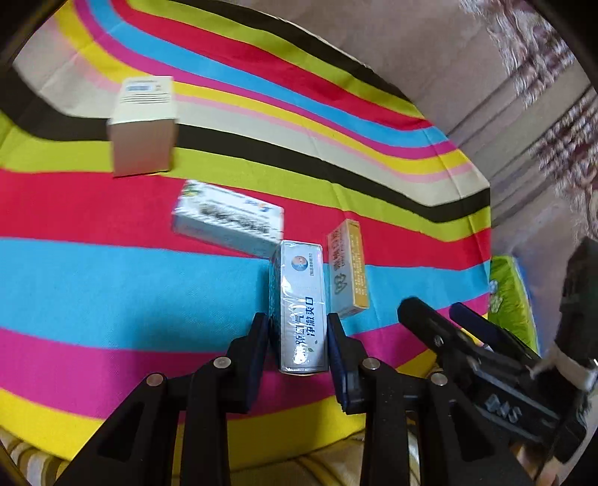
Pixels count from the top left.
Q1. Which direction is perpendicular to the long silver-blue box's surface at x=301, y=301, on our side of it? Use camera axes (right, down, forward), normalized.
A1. x=0.23, y=-0.50, z=-0.84

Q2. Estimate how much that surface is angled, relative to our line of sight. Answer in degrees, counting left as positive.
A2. -15

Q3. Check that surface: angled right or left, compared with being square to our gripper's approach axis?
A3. right

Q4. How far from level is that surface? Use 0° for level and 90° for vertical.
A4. 16°

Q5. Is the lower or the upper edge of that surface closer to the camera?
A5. lower

